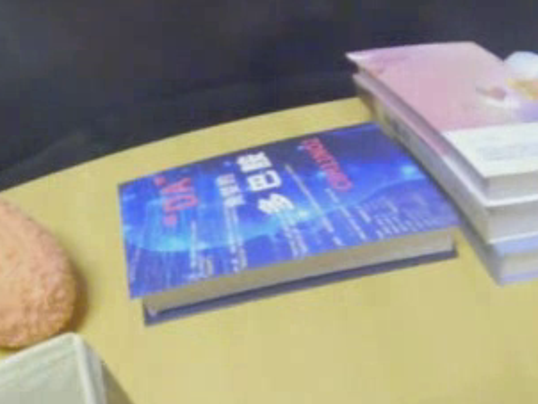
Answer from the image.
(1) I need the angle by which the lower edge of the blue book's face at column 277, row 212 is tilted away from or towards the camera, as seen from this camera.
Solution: 50 degrees towards.
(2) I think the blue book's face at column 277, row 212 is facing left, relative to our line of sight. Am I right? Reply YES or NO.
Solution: YES
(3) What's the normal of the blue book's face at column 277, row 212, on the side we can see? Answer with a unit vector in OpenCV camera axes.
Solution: [-0.20, -0.77, -0.61]
